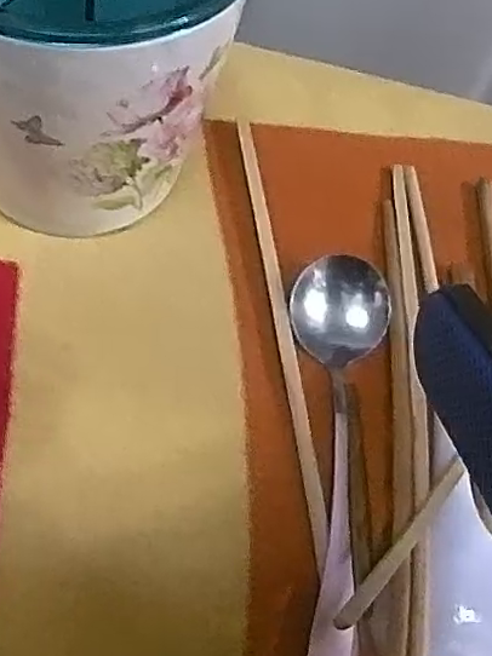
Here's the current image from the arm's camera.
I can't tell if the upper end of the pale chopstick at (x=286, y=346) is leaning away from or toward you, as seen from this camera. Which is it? away from me
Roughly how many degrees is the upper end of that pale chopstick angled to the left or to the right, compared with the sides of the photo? to the left by 11 degrees
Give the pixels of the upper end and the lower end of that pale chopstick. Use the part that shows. (x=240, y=120) and (x=323, y=571)
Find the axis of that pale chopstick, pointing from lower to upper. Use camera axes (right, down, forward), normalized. [-0.16, -0.90, 0.40]
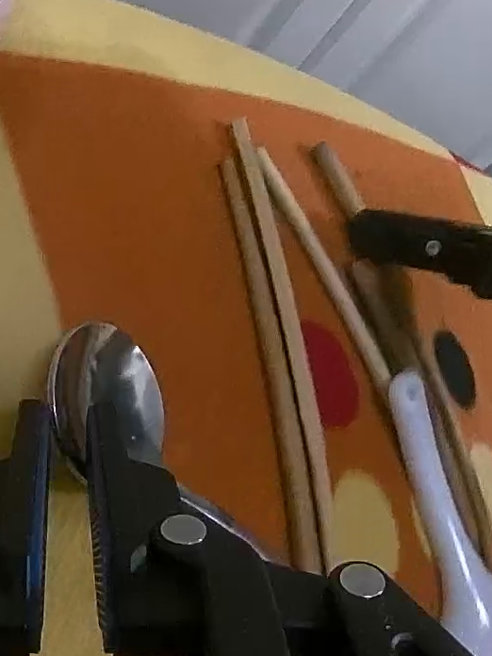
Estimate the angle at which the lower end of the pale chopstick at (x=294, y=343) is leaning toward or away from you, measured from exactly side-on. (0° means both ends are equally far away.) toward me by 20 degrees
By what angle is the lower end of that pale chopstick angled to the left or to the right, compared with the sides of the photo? to the right by 12 degrees
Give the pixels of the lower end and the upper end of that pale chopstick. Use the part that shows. (x=331, y=569) and (x=234, y=120)
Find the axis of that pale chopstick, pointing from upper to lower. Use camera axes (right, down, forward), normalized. [0.19, 0.92, -0.34]
